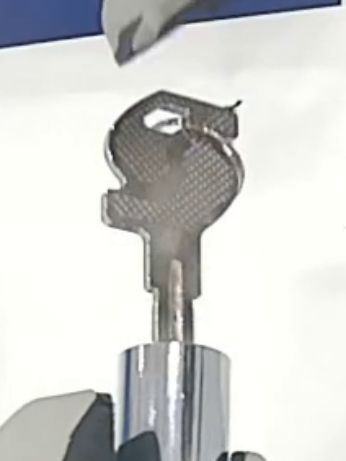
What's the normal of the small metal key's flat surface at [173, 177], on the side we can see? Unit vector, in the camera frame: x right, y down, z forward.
[-0.01, -0.33, -0.94]
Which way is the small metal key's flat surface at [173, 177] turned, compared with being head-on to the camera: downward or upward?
upward
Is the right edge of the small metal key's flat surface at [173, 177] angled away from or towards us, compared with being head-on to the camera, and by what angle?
0°
